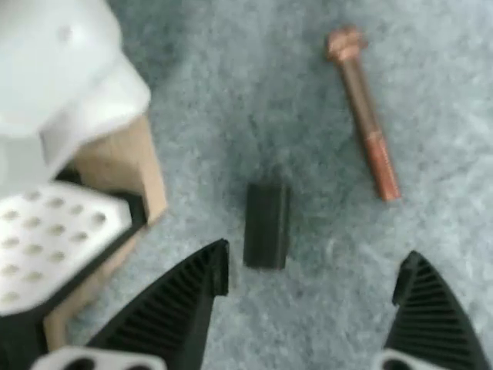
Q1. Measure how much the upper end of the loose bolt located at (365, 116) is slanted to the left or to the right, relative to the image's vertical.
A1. To the left by 17 degrees

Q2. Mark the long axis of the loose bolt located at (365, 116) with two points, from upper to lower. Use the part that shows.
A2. (338, 29) and (391, 200)

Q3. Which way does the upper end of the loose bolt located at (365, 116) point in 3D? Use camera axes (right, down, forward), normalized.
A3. x=-0.33, y=-0.94, z=-0.09

